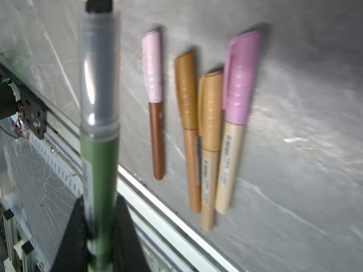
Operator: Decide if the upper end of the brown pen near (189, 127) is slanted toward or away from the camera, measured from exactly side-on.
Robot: toward
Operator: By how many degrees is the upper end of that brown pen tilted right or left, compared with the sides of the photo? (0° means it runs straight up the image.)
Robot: left by 5°
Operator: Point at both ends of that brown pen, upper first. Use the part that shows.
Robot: (183, 52) and (196, 213)
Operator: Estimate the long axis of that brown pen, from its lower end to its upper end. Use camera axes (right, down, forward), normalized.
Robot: x=-0.05, y=-0.88, z=-0.47
